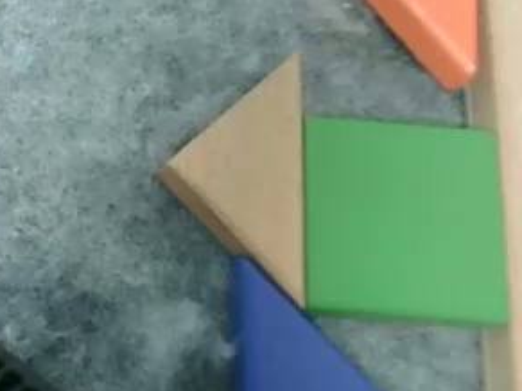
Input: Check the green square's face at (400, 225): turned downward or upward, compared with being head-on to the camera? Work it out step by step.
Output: Normal (right, down, forward): x=0.34, y=-0.25, z=-0.91
Result: up
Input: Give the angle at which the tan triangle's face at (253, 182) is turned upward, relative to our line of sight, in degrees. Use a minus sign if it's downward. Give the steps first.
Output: Normal (right, down, forward): x=0.35, y=-0.27, z=-0.90
Result: 18
